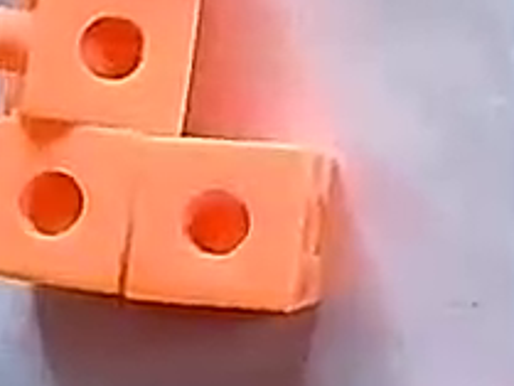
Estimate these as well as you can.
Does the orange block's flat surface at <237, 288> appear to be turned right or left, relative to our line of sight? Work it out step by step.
Normal (right, down, forward): [-0.20, -0.03, -0.98]
Result: left
